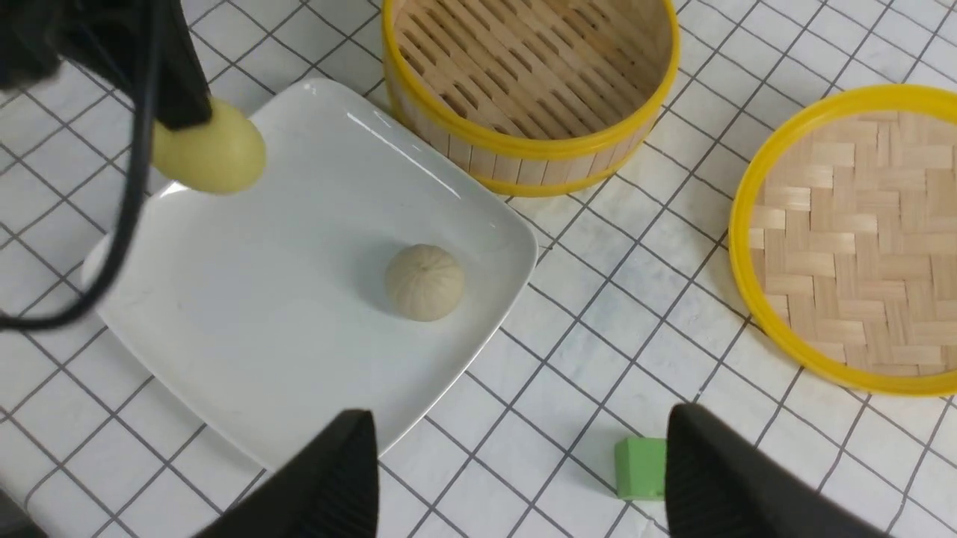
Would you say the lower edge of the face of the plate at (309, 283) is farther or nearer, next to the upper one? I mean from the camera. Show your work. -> Normal (right, down, forward): [0.05, -0.39, -0.92]
Result: nearer
